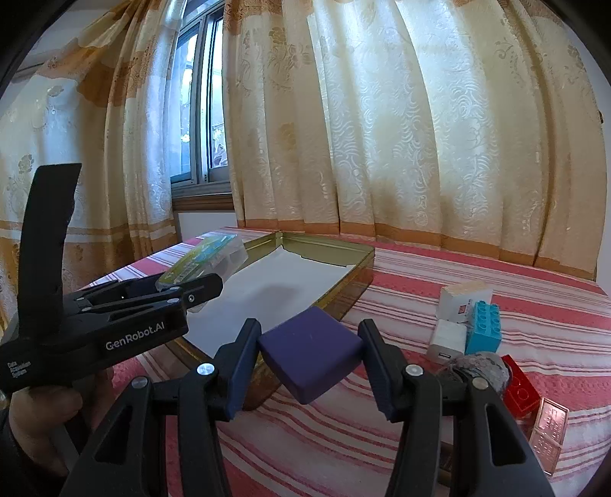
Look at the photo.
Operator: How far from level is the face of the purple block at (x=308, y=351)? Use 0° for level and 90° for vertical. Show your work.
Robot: Normal (right, down, forward): [-0.08, -0.87, -0.48]
Up: [-0.03, -0.94, -0.33]
Result: 10 degrees
